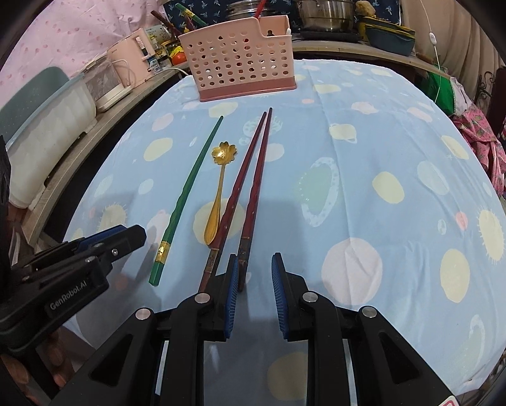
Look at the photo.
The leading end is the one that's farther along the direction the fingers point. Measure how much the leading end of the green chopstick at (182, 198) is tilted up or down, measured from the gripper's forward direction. up by 43 degrees
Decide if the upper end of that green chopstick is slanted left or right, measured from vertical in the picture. right
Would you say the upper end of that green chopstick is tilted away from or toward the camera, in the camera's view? away from the camera
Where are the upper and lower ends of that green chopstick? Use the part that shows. (222, 116) and (152, 285)
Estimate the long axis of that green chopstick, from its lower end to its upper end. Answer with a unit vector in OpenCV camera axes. x=0.15, y=-0.81, z=0.56
